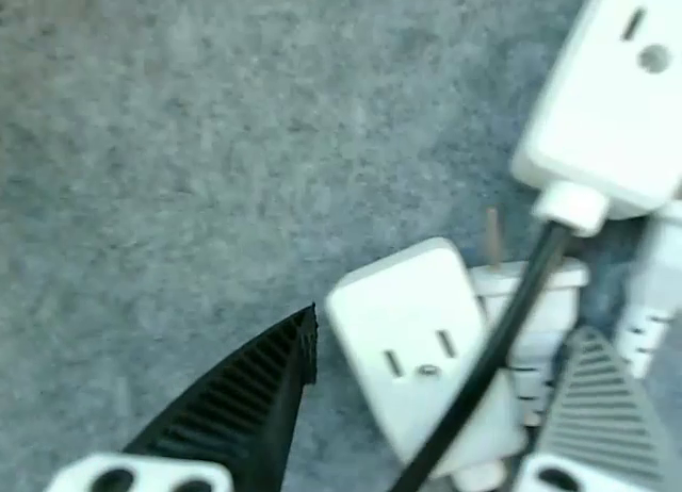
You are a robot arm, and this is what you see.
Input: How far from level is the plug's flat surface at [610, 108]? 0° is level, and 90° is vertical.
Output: 2 deg
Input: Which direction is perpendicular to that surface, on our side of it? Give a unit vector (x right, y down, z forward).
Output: [-0.24, 0.08, -0.97]
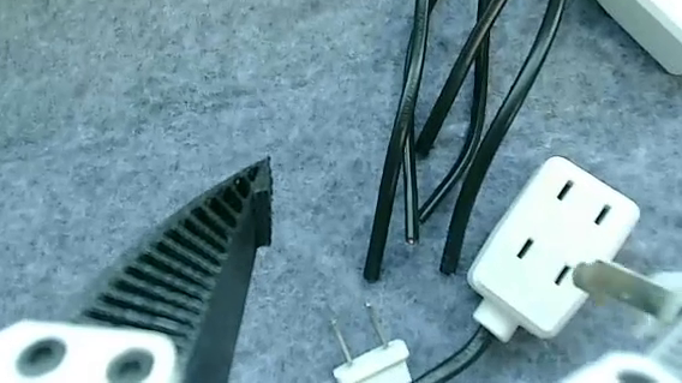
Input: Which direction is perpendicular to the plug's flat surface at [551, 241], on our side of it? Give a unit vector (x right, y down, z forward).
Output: [-0.13, -0.14, -0.98]
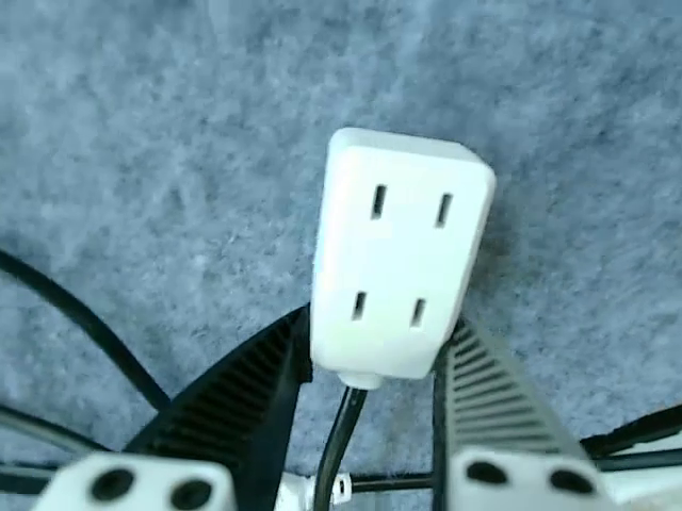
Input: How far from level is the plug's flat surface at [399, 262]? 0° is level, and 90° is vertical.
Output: 6 deg
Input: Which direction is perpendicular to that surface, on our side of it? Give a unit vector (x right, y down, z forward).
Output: [-0.06, 0.47, -0.88]
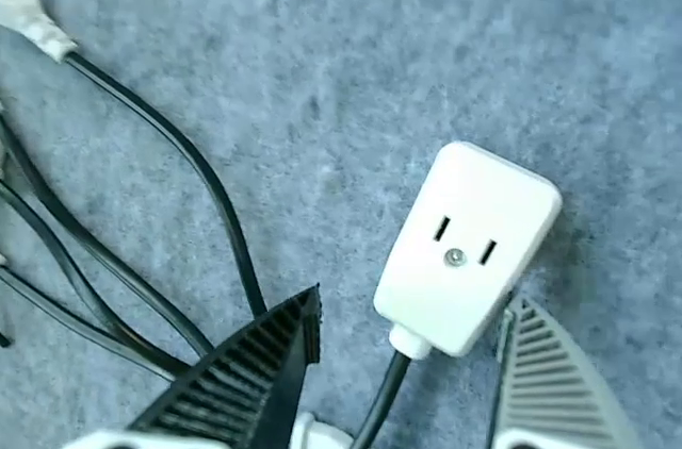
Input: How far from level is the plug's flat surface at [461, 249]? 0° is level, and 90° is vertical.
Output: 2 deg
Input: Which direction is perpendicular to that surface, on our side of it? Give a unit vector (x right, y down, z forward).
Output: [-0.36, 0.14, -0.92]
